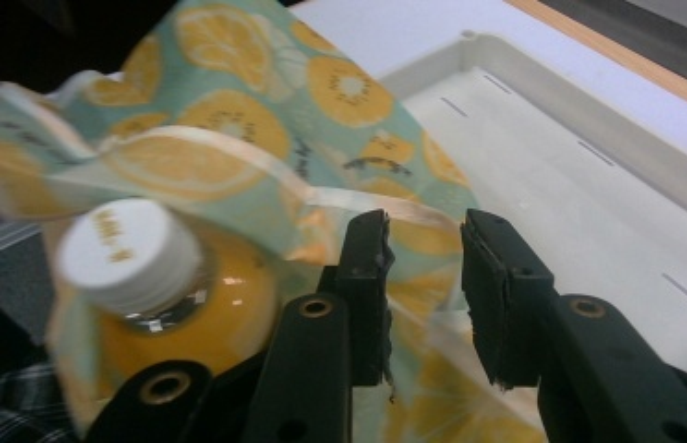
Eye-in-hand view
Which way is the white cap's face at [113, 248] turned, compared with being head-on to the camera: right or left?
Left.
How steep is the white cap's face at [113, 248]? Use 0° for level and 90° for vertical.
4°.
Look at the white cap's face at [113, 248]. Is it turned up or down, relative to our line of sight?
Up.
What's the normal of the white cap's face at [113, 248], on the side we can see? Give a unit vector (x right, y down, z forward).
(-0.08, -0.53, -0.85)
